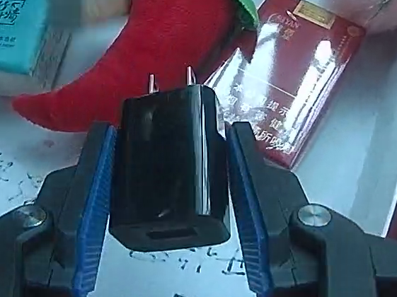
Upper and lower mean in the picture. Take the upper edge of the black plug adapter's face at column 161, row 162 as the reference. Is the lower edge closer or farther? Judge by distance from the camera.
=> closer
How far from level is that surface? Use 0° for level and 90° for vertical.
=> 13 degrees
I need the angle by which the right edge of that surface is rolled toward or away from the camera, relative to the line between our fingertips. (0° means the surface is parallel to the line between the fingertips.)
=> 16 degrees toward the camera
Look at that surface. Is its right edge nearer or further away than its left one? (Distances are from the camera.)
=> nearer
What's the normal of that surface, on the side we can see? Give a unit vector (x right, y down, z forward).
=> [-0.21, -0.36, -0.91]
